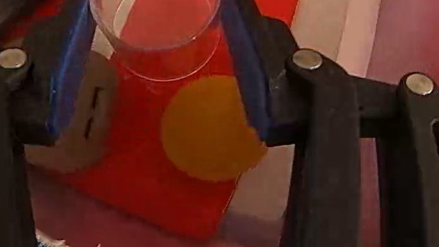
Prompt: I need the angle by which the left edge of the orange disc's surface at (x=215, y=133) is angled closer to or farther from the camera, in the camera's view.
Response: Farther by 3 degrees

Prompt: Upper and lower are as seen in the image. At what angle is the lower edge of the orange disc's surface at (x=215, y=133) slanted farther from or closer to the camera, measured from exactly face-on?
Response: Farther by 4 degrees

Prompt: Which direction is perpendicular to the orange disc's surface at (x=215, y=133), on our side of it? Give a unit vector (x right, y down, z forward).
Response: (-0.04, 0.05, -1.00)

